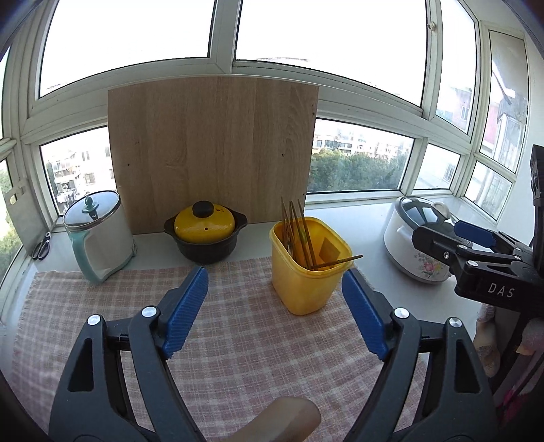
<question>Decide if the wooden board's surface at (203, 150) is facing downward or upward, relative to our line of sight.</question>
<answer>down</answer>
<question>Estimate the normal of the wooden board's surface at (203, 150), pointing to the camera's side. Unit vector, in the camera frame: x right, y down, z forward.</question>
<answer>[0.30, 0.50, -0.81]</answer>
